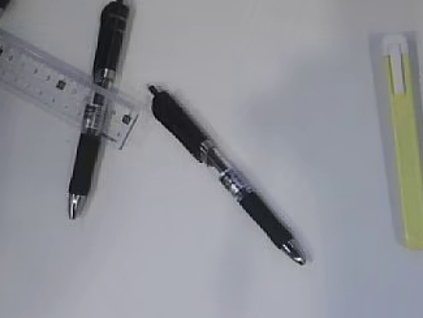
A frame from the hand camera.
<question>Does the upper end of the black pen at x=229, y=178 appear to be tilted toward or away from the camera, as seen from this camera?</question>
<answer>away</answer>
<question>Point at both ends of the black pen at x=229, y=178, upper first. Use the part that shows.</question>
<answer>x=149, y=87 and x=304, y=263</answer>
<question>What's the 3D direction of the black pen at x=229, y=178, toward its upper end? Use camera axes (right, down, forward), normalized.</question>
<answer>x=-0.60, y=-0.71, z=0.38</answer>
